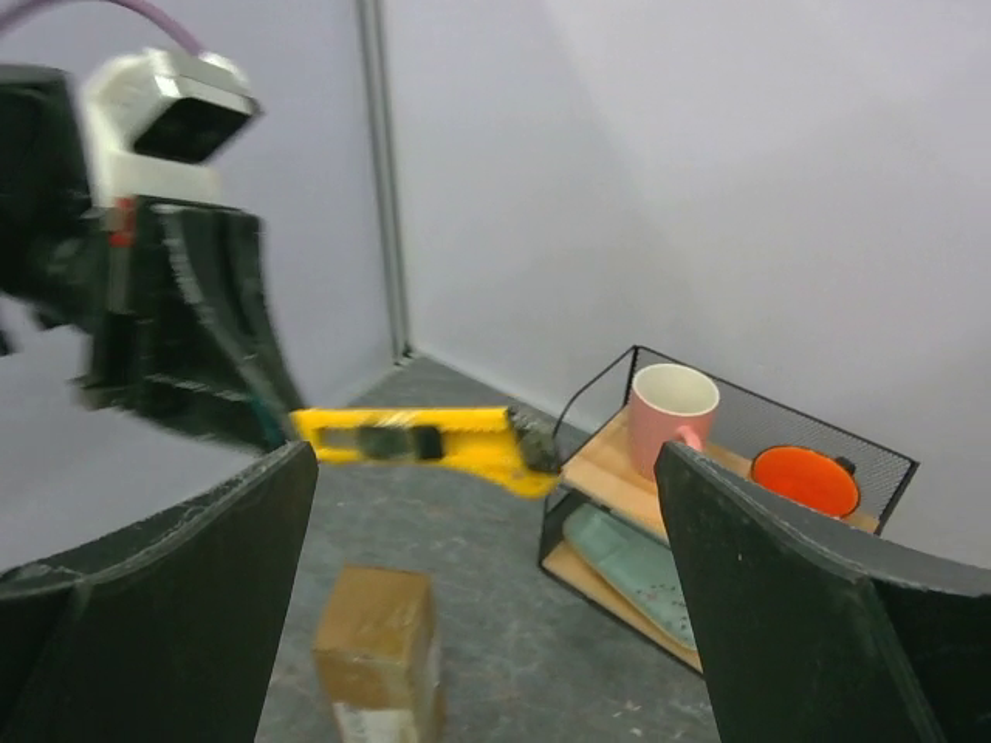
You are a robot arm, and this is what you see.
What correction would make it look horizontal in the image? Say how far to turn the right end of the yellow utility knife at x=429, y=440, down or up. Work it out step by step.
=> Ends: right x=562, y=448; left x=290, y=431
Result: Turn it 4° up.
